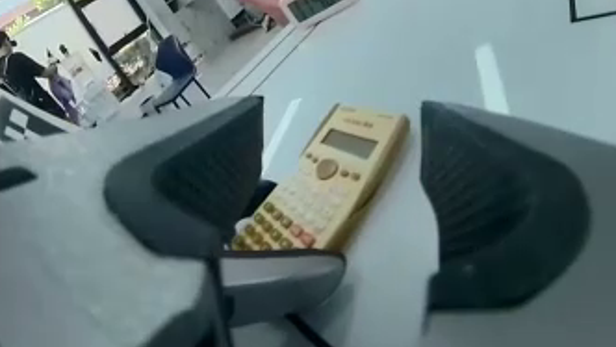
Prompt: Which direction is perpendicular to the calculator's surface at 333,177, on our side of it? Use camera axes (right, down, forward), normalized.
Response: [-0.59, -0.46, -0.66]

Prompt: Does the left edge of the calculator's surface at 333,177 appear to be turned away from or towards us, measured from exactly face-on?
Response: Away.

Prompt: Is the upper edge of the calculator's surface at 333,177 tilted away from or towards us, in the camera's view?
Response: Away.

